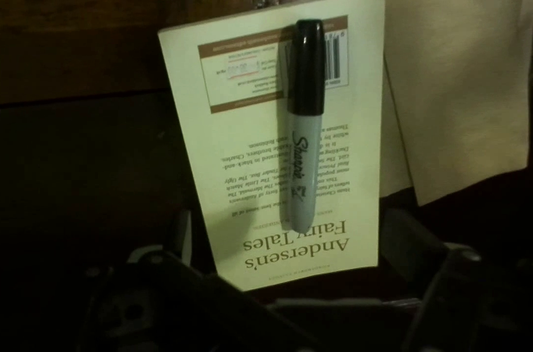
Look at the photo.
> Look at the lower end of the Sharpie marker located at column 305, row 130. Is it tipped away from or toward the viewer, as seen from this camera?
Away.
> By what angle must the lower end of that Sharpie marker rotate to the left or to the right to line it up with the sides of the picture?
Turn it right by 2 deg.
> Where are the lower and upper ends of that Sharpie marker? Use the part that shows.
column 302, row 233 and column 309, row 19
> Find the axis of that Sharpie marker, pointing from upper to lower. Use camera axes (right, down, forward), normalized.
(0.02, 0.89, 0.45)
